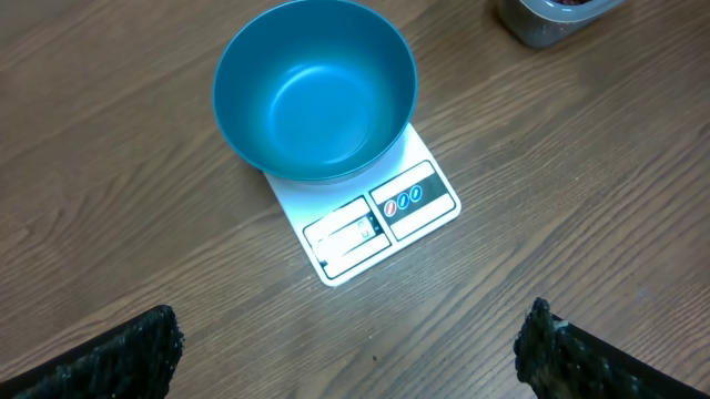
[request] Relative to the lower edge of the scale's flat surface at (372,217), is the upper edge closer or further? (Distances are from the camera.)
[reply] Further.
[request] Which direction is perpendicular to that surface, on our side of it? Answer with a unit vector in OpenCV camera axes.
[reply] x=-0.02, y=-0.19, z=-0.98
